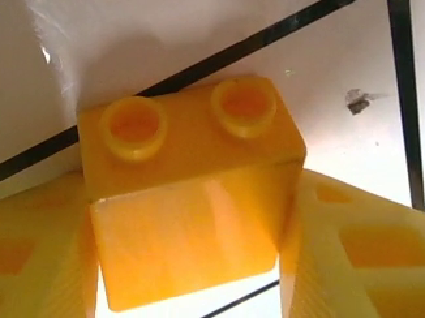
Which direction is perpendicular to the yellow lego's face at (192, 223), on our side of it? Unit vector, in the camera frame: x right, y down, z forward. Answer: (0.26, 0.75, -0.60)
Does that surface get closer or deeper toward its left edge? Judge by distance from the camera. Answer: closer
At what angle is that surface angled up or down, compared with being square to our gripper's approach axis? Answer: 8° down
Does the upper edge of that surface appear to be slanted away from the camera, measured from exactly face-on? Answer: no
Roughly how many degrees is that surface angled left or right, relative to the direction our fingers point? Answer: 13° right
